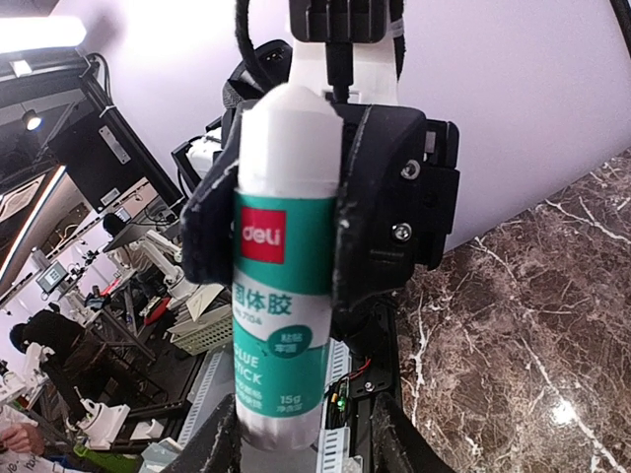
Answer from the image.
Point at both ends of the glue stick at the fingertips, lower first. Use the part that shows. column 277, row 450 and column 296, row 84
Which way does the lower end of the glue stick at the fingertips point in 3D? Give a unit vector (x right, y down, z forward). (-0.07, 0.97, 0.21)
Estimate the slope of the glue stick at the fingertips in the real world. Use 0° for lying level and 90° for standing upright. 51 degrees
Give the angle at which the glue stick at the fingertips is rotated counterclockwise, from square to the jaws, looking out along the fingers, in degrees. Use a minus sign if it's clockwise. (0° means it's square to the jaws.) -5
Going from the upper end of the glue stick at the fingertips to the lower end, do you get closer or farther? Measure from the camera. farther
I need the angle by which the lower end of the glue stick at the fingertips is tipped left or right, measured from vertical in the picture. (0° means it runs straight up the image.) left by 3 degrees
